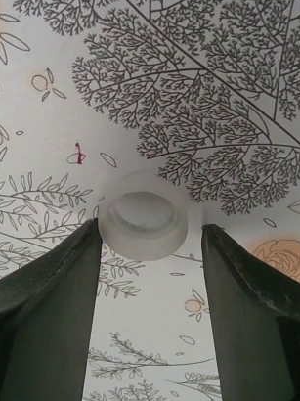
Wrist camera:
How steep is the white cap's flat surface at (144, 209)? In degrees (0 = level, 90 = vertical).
2°.
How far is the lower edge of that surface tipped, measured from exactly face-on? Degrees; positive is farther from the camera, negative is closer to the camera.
32
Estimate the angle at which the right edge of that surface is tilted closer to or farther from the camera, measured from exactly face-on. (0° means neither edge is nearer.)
7° closer to the camera.
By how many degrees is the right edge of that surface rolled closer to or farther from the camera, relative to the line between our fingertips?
4° closer to the camera.
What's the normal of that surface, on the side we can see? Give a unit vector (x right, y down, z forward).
x=-0.09, y=0.50, z=-0.86
